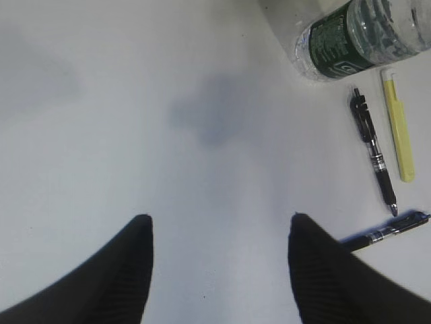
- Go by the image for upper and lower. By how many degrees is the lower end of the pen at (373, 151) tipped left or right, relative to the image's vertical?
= 19 deg right.
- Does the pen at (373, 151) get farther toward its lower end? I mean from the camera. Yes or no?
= Yes.
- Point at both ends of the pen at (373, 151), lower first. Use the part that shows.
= (396, 216) and (352, 89)
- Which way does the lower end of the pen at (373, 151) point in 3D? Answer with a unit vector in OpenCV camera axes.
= [0.37, 0.91, 0.16]
